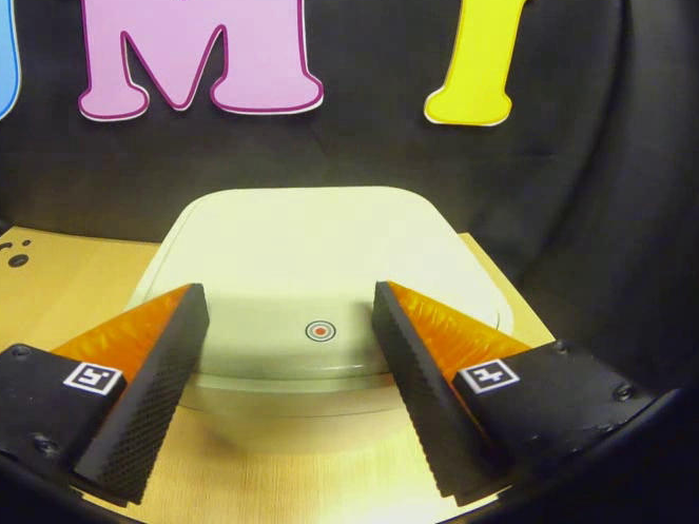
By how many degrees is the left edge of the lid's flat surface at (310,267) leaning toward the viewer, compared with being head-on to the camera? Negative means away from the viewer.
0

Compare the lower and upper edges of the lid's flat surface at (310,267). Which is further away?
the upper edge

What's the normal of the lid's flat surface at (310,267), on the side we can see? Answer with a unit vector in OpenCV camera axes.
(0.05, -0.77, -0.63)

